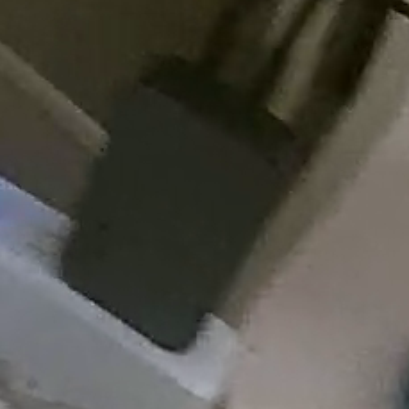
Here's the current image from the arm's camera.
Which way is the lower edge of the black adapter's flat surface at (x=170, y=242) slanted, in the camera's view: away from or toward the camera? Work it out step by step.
Normal (right, down, forward): x=-0.17, y=0.36, z=-0.92
Result: away from the camera
